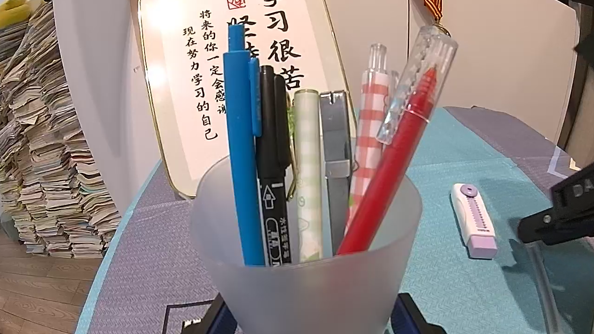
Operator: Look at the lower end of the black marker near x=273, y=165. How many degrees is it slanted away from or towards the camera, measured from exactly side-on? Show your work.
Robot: Ends: lower x=276, y=265; upper x=274, y=65
Axis, upper to lower (right, down, forward): x=0.00, y=1.00, z=0.07
Result: 4 degrees away
